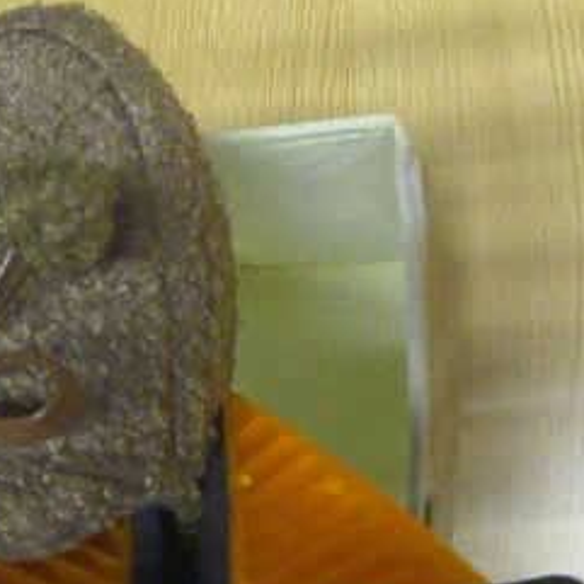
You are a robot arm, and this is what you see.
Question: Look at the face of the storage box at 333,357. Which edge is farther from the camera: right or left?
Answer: left

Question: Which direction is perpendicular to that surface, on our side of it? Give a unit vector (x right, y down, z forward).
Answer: [-0.26, -0.16, -0.95]

